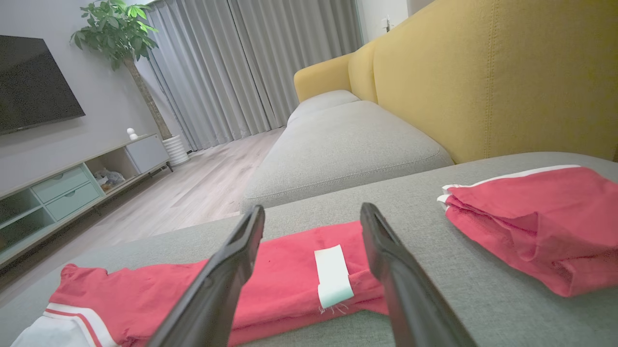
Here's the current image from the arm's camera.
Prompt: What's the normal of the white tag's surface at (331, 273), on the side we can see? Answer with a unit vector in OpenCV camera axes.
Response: [-0.34, -0.89, -0.29]

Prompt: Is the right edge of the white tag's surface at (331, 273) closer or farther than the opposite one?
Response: closer

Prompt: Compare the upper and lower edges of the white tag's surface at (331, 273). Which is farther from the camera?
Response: upper

